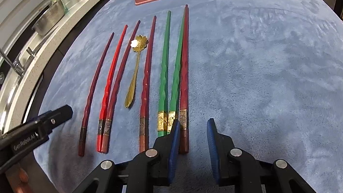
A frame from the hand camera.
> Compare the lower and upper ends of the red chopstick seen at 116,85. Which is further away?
upper
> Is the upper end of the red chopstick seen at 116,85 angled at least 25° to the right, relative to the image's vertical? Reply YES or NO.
NO
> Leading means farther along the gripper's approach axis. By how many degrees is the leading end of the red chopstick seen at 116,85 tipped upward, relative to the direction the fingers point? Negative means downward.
42
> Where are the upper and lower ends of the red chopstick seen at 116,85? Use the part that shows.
139,20 and 104,153
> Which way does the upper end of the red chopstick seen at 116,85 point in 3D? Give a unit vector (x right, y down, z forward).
(0.04, -0.87, 0.49)
